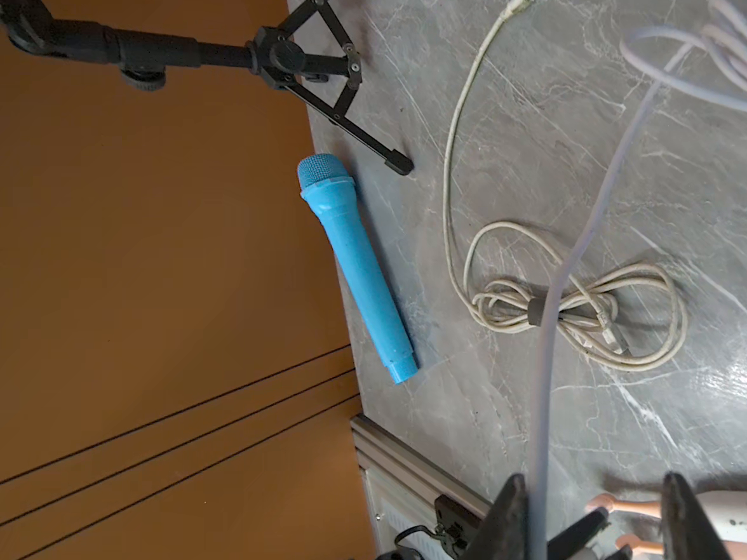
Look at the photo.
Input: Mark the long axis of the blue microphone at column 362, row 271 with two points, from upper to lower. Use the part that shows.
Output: column 314, row 154 and column 406, row 380
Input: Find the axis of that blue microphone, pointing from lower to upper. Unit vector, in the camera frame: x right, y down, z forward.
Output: [-0.37, -0.93, 0.08]
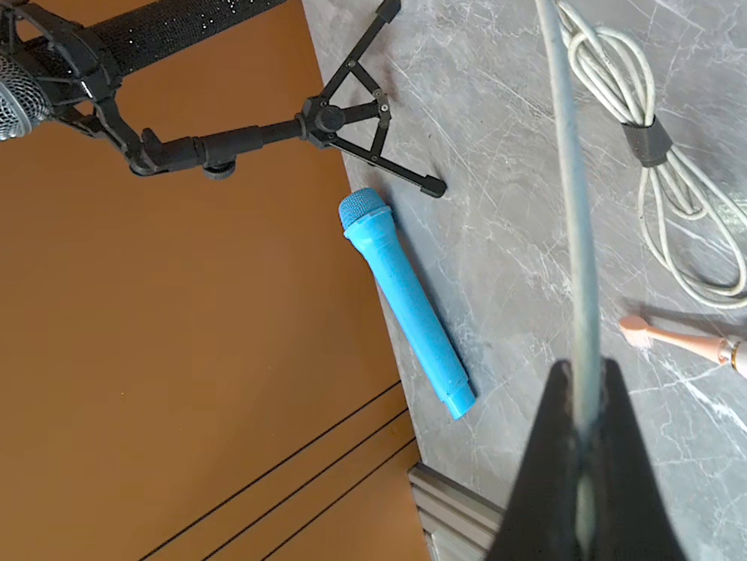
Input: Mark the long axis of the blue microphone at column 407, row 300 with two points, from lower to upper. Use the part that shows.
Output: column 464, row 414 and column 352, row 193
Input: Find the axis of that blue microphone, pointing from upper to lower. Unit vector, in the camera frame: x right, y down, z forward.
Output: [0.49, 0.87, -0.12]
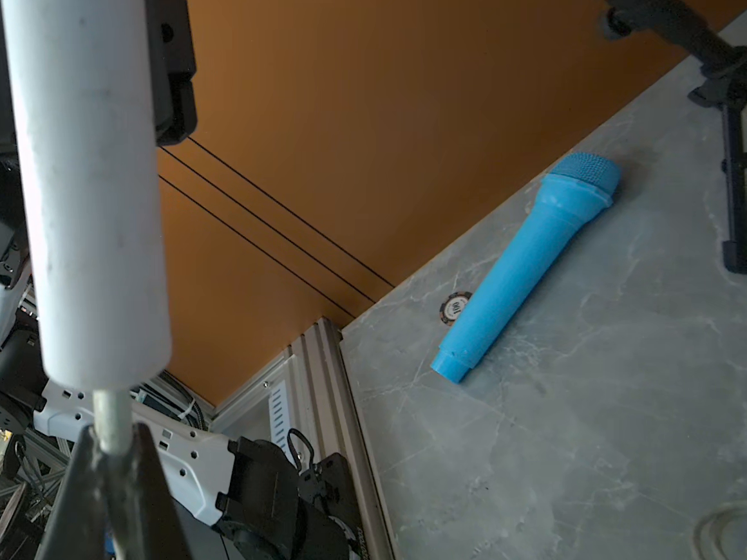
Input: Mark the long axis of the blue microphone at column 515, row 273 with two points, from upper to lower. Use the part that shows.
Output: column 602, row 156 and column 441, row 375
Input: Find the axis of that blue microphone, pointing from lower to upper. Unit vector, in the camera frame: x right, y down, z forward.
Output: [0.55, -0.83, 0.00]
